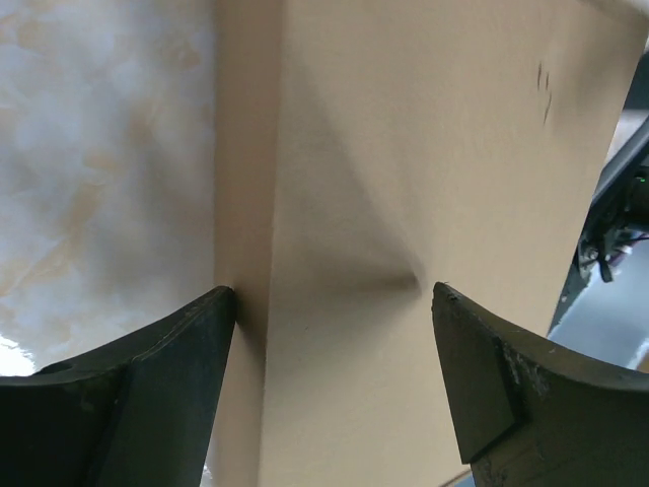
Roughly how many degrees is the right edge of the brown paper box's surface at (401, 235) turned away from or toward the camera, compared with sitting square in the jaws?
32° away

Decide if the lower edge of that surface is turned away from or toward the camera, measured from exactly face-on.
away

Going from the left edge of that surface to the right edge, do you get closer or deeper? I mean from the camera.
deeper

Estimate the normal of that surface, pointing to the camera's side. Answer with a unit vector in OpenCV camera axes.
x=0.51, y=0.31, z=-0.80

